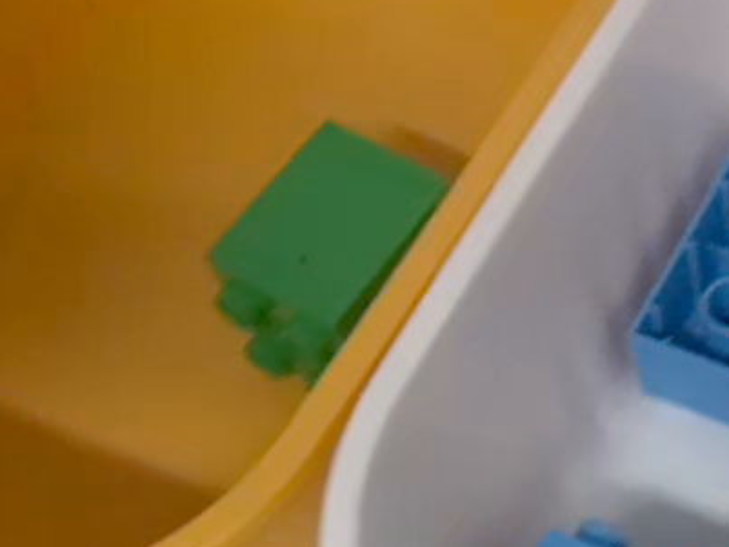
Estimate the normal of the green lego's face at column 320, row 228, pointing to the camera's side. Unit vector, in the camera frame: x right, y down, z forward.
(-0.27, -0.59, -0.76)
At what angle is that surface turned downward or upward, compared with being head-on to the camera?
40° upward
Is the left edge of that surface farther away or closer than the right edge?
farther away
